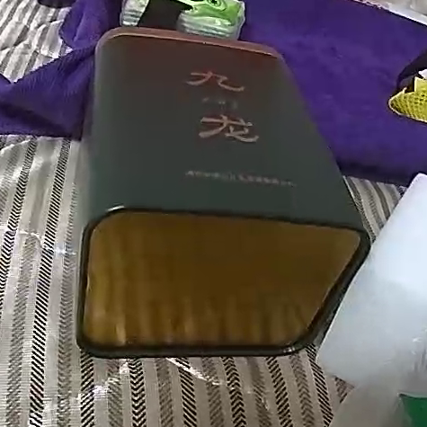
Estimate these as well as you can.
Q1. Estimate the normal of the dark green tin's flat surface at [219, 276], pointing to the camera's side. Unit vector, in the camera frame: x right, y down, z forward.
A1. (0.14, 0.66, -0.74)

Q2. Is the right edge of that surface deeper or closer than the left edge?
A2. deeper

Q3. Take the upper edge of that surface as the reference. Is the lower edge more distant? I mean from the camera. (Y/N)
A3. Y

